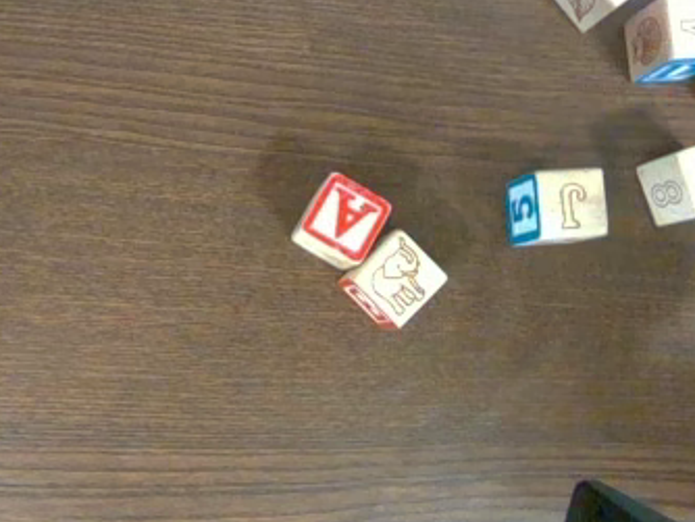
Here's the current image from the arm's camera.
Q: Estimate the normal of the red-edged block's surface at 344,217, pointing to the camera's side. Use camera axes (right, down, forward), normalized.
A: [0.19, -0.09, -0.98]
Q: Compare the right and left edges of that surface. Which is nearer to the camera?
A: left
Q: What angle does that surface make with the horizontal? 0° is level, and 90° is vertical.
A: 2°
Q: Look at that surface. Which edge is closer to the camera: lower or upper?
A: lower
